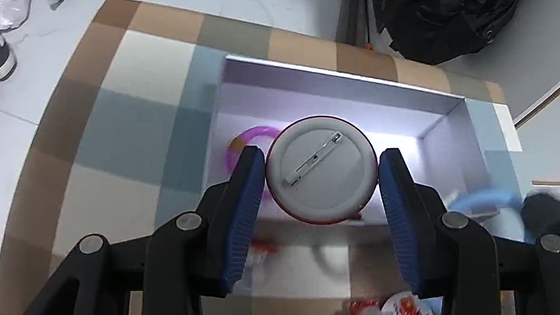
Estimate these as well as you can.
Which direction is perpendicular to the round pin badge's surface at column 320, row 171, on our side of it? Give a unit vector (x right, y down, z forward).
x=-0.11, y=-0.25, z=-0.96
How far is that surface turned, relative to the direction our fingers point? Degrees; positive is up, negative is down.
44
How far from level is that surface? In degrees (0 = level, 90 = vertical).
22 degrees.
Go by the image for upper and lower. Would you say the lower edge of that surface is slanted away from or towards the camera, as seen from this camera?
Towards the camera.
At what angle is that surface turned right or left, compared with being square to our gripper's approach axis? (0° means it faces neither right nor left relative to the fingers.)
Left by 1 degree.
